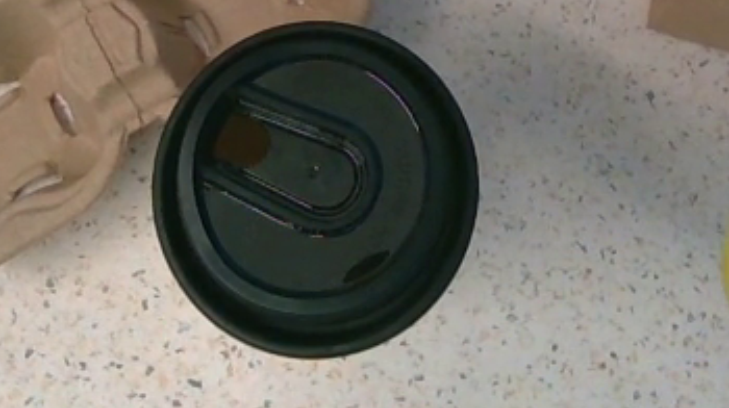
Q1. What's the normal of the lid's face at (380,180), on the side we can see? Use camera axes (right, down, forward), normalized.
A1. (0.05, -0.09, -0.99)

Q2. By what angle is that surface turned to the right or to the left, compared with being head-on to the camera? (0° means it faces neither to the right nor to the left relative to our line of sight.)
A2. right by 4 degrees

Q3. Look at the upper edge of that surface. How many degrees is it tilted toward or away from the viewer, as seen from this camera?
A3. away by 7 degrees

